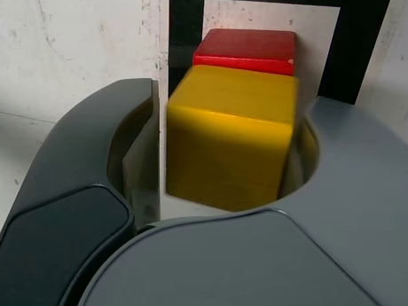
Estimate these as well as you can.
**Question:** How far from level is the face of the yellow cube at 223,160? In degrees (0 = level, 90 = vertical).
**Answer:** 6°.

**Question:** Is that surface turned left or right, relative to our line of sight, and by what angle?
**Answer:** Left by 13°.

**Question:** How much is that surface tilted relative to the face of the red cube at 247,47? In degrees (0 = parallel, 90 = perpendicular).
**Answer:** 83°.

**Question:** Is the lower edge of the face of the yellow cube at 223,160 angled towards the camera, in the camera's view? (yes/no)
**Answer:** No.

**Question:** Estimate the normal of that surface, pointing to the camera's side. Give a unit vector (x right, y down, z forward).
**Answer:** [-0.24, 0.48, -0.84]

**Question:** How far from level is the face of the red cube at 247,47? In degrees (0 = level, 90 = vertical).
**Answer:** 89°.

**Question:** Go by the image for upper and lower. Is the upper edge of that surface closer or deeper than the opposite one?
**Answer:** Deeper.

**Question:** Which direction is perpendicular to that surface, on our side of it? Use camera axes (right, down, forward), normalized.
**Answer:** [0.04, -0.80, -0.60]

